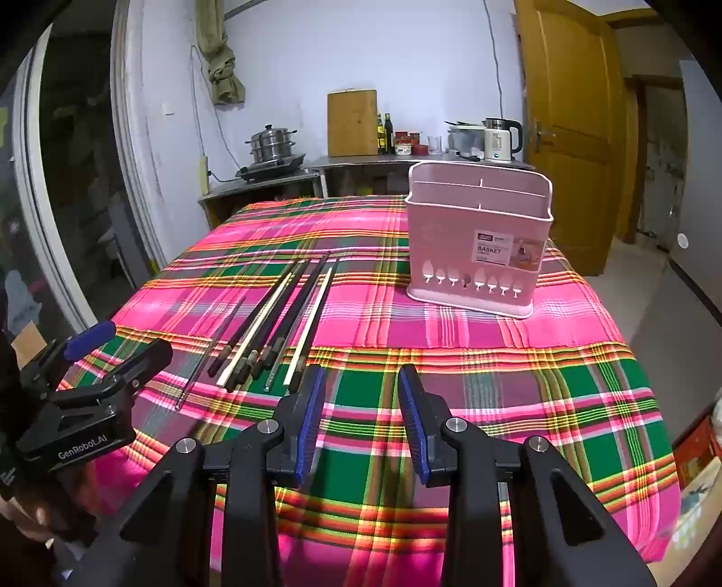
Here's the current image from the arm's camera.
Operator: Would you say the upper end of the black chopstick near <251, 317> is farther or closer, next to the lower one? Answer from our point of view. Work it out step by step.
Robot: Ends: upper <296, 260>; lower <209, 375>
Axis, lower to upper (right, down, forward): x=0.20, y=-0.55, z=0.81
Result: farther
